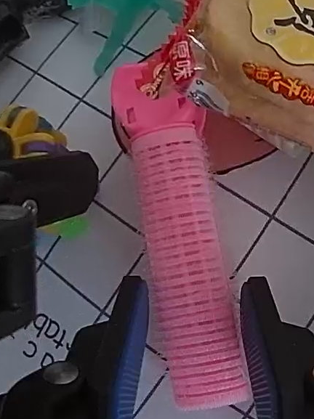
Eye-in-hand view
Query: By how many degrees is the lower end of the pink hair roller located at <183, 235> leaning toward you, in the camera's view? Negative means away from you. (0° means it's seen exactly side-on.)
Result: 7
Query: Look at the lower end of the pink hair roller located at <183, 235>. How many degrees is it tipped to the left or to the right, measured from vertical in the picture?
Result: right by 11 degrees
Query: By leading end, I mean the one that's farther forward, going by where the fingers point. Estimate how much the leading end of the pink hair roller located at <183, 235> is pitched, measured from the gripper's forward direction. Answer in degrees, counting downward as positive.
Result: -61
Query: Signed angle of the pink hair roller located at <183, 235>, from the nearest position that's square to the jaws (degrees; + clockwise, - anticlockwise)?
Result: -12
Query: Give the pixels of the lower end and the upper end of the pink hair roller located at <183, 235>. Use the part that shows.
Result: <217, 408> and <151, 60>
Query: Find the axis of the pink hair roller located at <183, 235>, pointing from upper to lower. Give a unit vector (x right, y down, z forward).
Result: (0.17, 0.97, -0.17)
